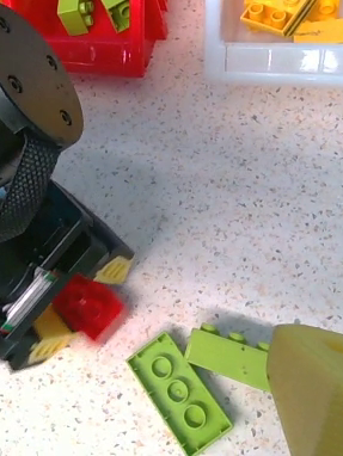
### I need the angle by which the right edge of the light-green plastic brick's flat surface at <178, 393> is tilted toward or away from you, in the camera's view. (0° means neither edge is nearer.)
toward by 11°

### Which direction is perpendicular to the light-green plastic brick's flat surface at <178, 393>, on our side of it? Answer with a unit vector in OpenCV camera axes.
x=-0.20, y=-0.30, z=-0.93

